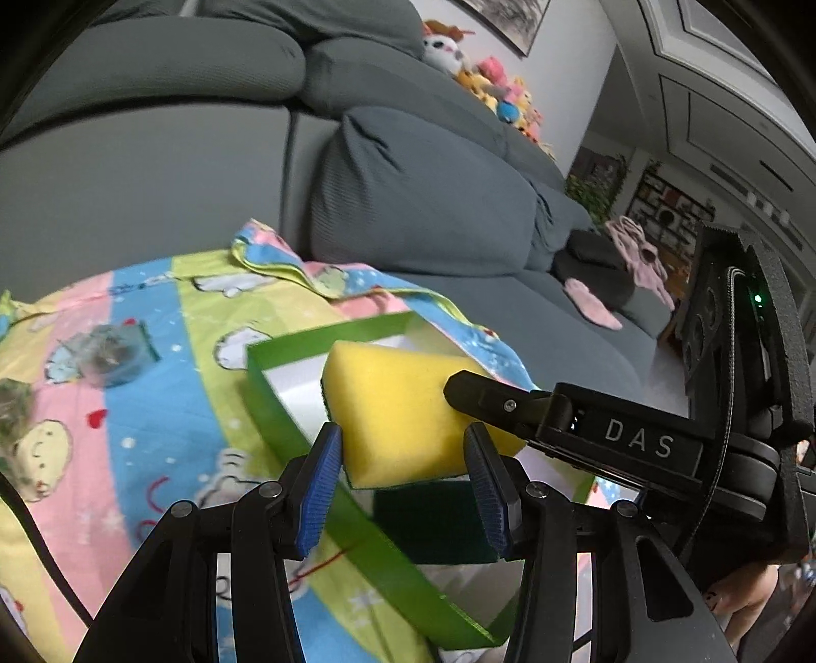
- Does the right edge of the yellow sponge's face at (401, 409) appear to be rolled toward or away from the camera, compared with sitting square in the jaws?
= away from the camera
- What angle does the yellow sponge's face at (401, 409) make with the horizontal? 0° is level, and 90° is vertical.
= 16°
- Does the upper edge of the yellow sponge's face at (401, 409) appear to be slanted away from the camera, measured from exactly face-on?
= yes
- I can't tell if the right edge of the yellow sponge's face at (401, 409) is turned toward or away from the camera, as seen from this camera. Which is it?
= away from the camera
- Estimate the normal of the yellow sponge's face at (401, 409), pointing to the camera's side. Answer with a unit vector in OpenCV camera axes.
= x=0.47, y=-0.63, z=-0.62
